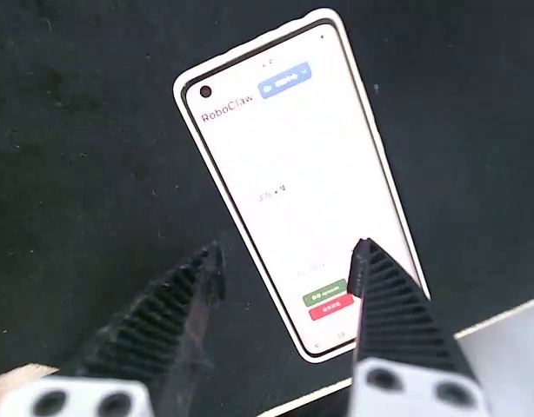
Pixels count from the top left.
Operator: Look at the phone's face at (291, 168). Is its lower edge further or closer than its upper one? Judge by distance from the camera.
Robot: Further
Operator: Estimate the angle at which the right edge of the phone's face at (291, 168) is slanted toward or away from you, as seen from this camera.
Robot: 12° away
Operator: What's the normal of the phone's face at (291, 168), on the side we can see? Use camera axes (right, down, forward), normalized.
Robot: [0.14, 0.34, -0.93]
